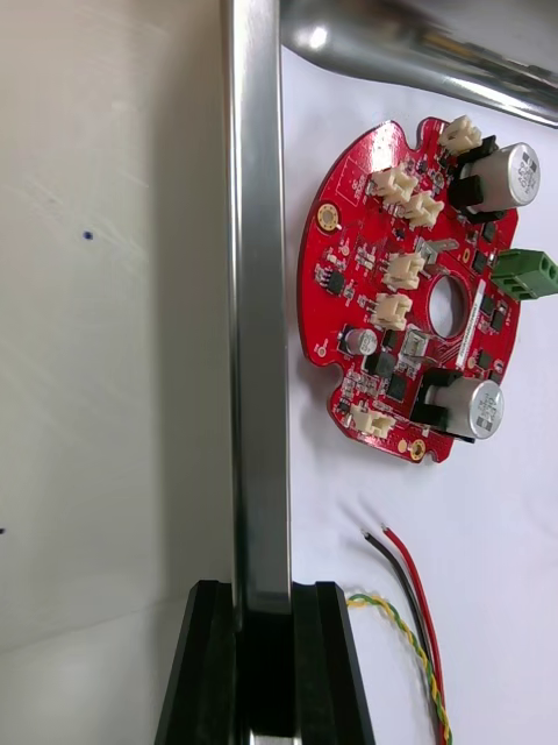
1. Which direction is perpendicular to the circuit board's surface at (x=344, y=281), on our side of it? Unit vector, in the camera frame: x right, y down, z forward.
[0.49, 0.07, -0.87]
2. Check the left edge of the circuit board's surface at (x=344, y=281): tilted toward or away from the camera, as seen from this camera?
toward
